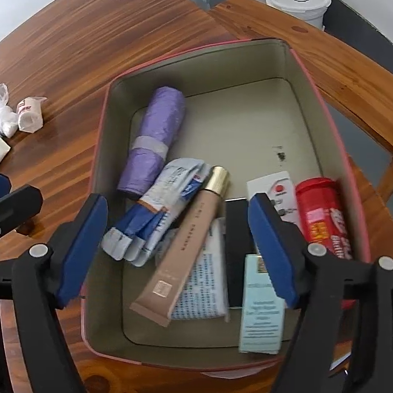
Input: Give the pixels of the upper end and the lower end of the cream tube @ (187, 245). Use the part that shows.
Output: (223, 168) and (147, 318)
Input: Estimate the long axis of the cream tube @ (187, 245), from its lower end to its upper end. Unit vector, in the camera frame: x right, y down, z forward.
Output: [0.41, -0.84, 0.36]
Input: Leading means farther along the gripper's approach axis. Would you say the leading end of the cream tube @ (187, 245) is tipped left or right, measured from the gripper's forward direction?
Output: Right.
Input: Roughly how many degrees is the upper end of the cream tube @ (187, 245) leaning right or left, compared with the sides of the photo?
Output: Right by 27 degrees.
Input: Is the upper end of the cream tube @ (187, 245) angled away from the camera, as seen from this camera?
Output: Yes.
